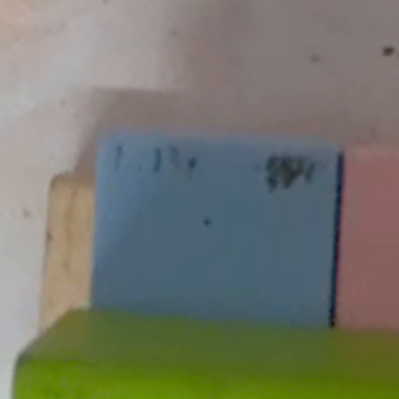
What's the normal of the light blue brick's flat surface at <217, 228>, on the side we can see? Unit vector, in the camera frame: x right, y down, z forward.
x=-0.11, y=0.06, z=-0.99

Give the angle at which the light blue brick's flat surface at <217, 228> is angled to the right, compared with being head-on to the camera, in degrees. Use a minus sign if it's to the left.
-6

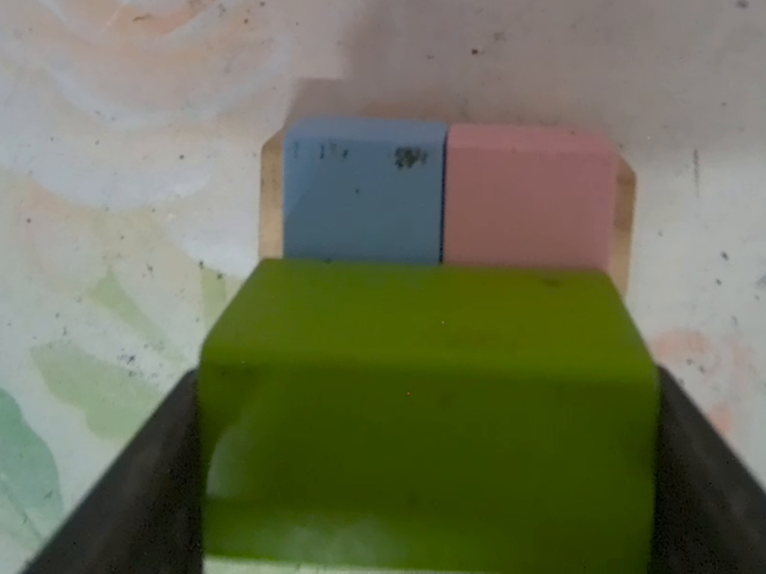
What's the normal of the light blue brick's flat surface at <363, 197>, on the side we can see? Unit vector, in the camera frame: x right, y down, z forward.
x=-0.12, y=0.42, z=-0.90

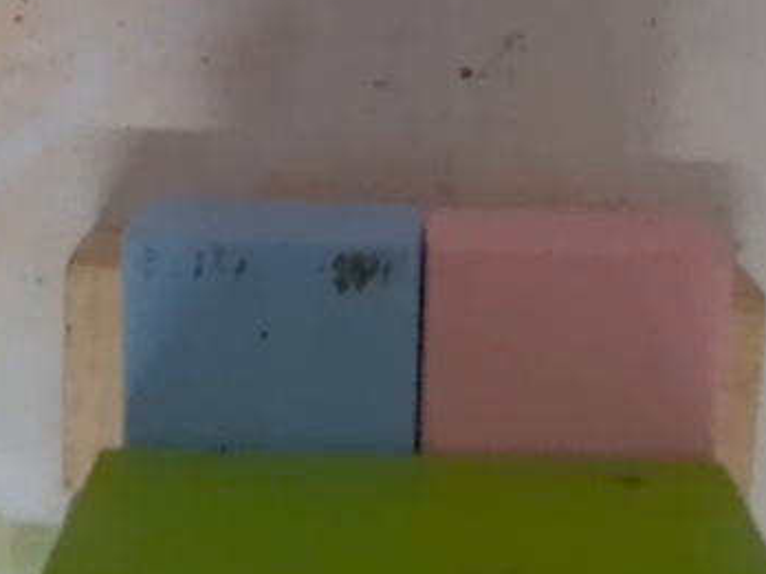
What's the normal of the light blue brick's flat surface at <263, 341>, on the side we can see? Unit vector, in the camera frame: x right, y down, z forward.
x=0.00, y=0.26, z=-0.97

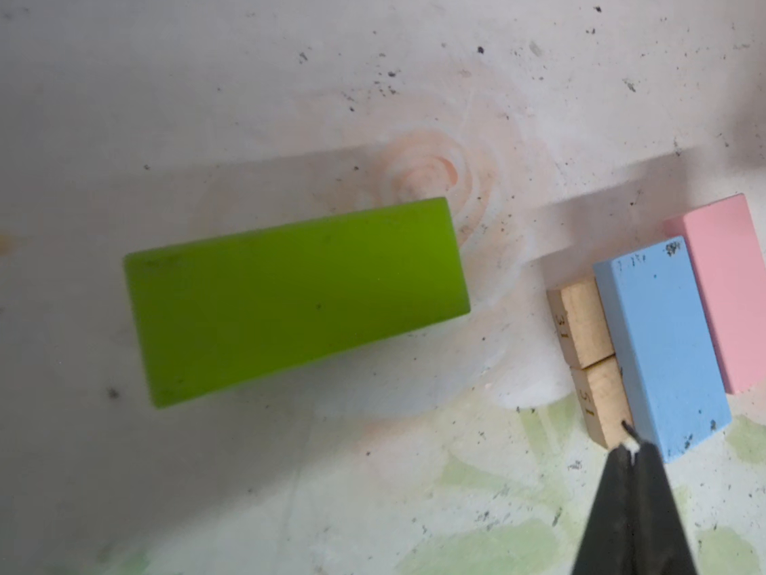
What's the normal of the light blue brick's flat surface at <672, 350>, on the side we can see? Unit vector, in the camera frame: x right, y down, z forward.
x=0.00, y=-0.02, z=-1.00

